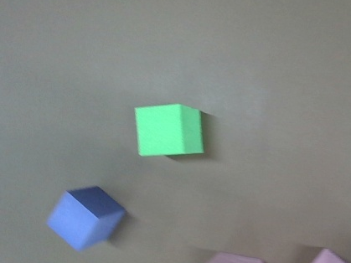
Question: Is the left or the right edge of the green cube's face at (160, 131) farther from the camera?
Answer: left

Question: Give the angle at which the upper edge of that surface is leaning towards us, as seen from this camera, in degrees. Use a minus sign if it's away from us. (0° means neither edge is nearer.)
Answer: -2

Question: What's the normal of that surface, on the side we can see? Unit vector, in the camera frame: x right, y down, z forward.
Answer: (-0.43, -0.04, -0.90)

